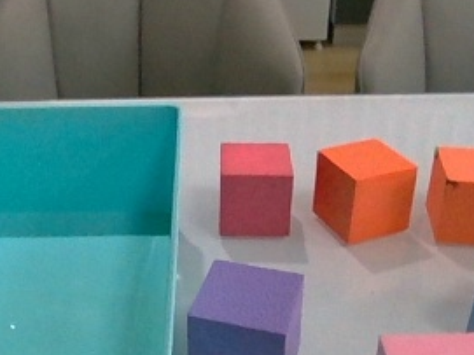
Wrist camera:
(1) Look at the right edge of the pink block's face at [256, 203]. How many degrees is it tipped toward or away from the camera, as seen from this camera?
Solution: 4° away
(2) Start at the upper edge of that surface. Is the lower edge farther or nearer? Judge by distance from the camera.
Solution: Farther
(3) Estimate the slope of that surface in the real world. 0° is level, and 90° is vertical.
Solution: 89°
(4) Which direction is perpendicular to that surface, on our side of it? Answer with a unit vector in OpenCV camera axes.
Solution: [0.03, 0.49, -0.87]
